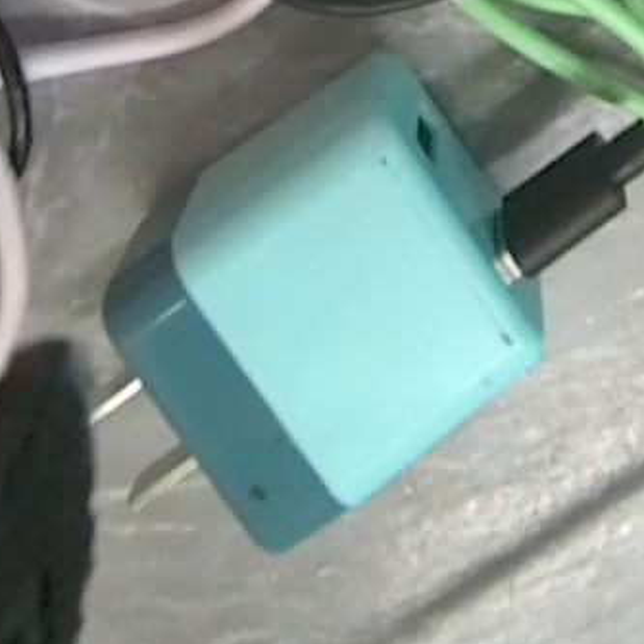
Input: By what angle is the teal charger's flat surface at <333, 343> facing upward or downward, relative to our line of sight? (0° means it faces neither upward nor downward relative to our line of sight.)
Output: Down by 30°
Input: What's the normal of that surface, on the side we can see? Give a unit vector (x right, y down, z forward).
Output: (-0.08, 0.49, -0.87)
